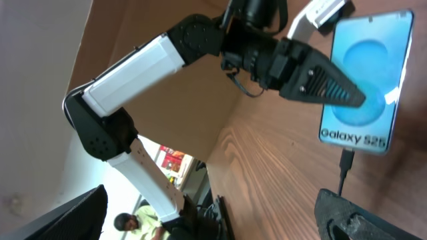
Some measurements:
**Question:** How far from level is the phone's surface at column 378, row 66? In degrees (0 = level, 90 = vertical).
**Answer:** 40 degrees

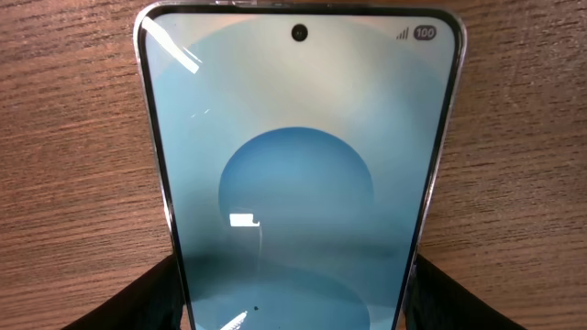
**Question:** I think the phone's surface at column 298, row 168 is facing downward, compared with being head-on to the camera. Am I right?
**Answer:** yes

